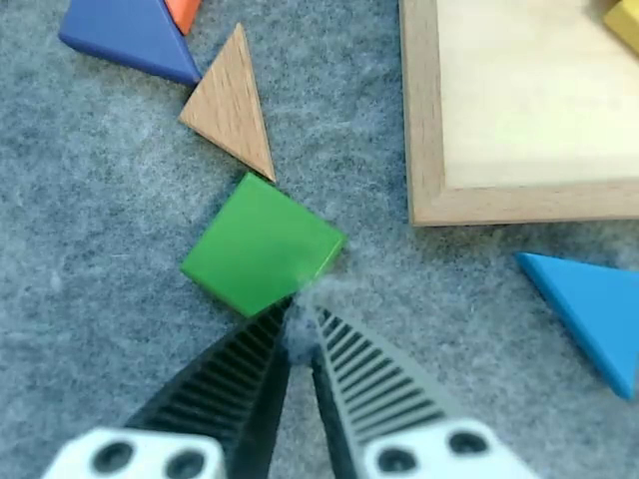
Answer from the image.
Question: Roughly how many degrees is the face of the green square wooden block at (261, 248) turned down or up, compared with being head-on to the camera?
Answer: up by 5 degrees

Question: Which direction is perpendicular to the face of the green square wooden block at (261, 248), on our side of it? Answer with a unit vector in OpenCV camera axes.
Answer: (-0.06, -0.10, -0.99)

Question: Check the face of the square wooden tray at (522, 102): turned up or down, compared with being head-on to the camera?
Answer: up

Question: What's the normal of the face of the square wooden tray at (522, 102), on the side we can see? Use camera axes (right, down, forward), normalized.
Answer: (-0.06, -0.10, -0.99)

